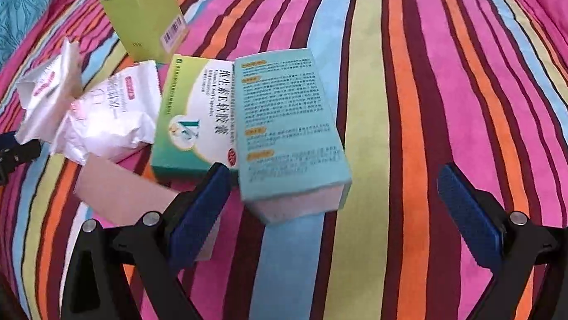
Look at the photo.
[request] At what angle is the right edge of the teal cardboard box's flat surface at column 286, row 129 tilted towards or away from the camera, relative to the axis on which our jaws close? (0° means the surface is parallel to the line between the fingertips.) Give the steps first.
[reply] Normal (right, down, forward): x=-0.11, y=-0.41, z=-0.91
Line between the fingertips: x=0.98, y=0.03, z=-0.19
Result: away by 3 degrees
